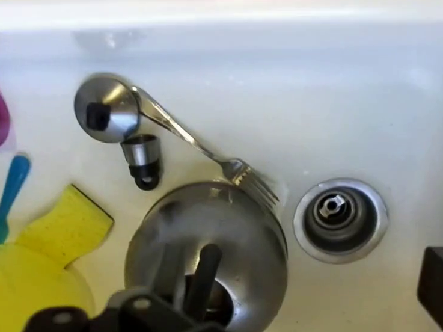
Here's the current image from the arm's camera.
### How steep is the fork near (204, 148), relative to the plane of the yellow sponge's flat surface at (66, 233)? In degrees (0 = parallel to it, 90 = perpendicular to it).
0 deg

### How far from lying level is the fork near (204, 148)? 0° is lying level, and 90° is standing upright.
1 deg

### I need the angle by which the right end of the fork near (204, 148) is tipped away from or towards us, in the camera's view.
1 deg away

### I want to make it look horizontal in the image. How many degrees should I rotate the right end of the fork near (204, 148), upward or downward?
turn it 36 deg up

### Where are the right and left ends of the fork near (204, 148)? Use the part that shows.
(278, 203) and (127, 91)

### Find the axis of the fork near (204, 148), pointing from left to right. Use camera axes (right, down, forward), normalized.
[0.81, 0.59, 0.07]

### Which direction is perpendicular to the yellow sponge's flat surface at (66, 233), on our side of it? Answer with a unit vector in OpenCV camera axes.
[-0.09, 0.23, -0.97]

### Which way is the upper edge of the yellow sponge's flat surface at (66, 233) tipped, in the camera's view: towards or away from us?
towards

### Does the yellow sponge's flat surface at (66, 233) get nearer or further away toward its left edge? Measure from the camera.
further away

